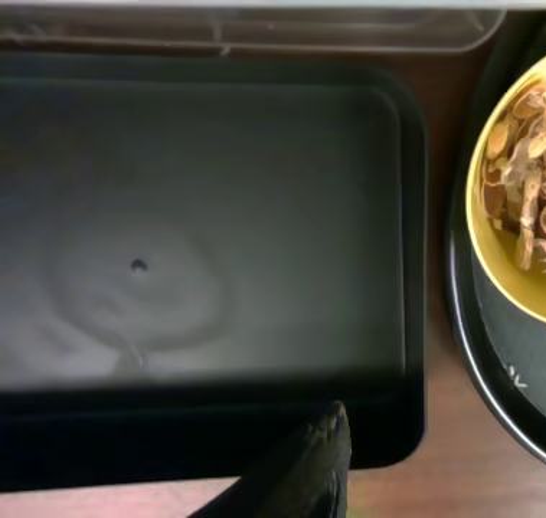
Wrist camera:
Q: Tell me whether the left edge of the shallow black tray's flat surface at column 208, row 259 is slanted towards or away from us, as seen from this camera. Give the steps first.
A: Normal (right, down, forward): [-0.23, 0.37, -0.90]
Result: Away.
